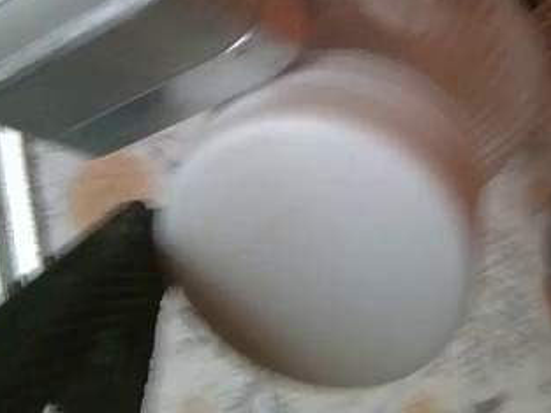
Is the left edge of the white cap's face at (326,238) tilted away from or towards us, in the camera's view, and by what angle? 11° away
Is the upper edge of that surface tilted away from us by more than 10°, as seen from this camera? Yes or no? no
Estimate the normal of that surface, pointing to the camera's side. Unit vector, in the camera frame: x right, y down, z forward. [-0.23, 0.43, -0.87]
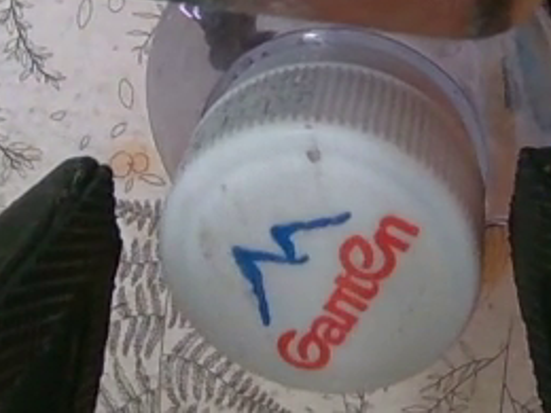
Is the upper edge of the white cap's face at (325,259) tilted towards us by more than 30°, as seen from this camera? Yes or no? yes
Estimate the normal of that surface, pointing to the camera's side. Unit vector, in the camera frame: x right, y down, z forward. [-0.13, 0.63, -0.77]
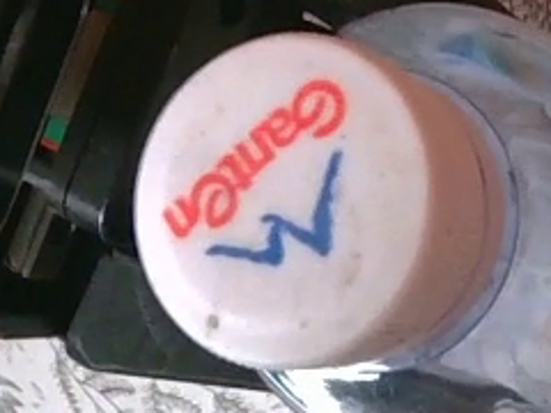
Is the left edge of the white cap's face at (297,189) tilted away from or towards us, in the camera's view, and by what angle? 24° away
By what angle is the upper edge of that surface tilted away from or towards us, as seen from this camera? 8° away
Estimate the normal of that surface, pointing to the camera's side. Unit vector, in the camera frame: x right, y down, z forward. [-0.43, -0.12, -0.90]
